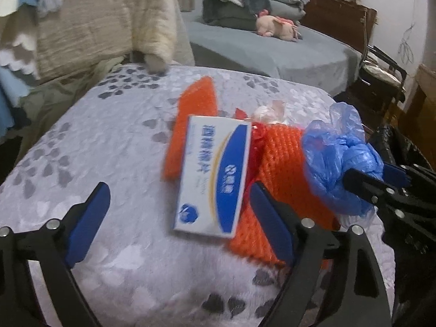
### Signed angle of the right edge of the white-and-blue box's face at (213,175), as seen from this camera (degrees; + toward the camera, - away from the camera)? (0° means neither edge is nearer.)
3

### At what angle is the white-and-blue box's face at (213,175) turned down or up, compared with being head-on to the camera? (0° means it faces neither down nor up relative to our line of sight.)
Down by 5°

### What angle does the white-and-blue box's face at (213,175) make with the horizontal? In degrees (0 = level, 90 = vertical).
43°

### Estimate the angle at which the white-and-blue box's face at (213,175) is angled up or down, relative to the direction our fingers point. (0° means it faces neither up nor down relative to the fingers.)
Up by 24°

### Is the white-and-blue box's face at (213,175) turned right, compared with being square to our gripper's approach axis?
No

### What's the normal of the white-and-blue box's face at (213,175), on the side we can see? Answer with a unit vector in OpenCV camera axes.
(-0.02, 0.02, -1.00)

